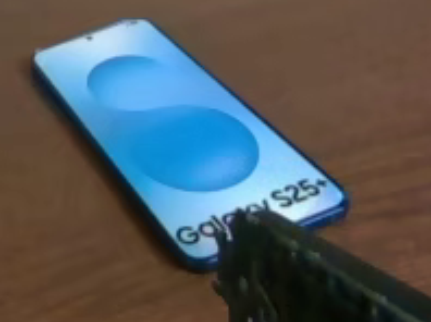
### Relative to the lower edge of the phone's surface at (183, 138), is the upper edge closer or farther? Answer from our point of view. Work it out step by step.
Normal (right, down, forward): [0.03, -0.70, -0.71]
Result: farther

